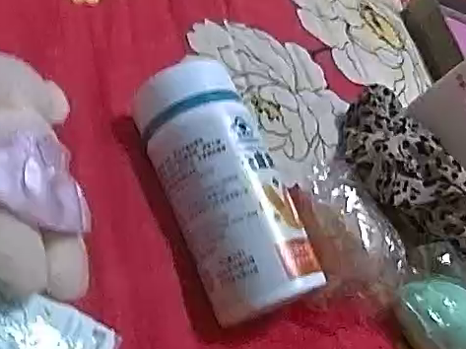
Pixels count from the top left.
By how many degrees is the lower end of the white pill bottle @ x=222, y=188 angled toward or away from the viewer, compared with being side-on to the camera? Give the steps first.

Ends: lower x=270, y=312; upper x=168, y=66
Axis, upper to lower (right, down, forward): [0.37, 0.89, -0.27]
Result: 15 degrees toward the viewer

